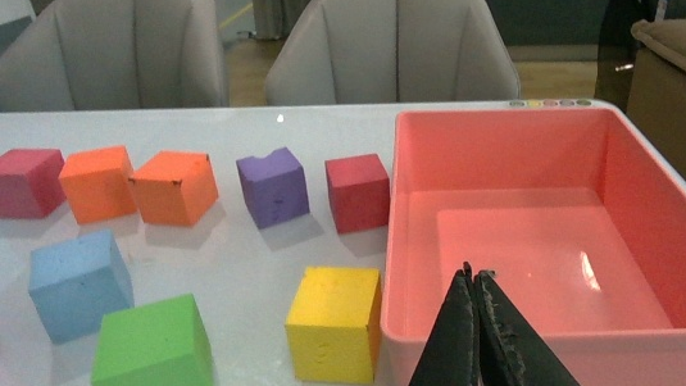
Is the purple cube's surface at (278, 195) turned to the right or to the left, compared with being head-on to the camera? To the right.
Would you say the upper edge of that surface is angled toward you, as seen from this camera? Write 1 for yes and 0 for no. 1
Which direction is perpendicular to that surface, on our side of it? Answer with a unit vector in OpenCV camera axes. x=0.39, y=0.49, z=-0.78
